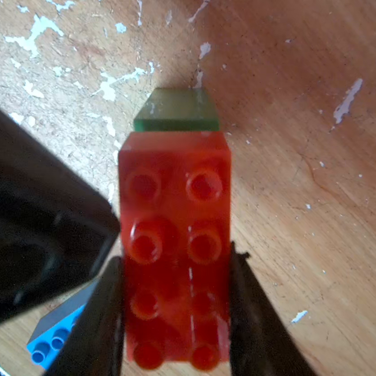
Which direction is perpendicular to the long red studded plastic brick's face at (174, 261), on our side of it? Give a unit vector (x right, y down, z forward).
[0.01, 0.34, -0.94]
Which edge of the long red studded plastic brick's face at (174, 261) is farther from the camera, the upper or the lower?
Lower.
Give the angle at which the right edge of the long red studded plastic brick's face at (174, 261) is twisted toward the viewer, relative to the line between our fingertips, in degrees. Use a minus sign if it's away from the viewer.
1
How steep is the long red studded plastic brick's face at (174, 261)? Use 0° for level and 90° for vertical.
4°.
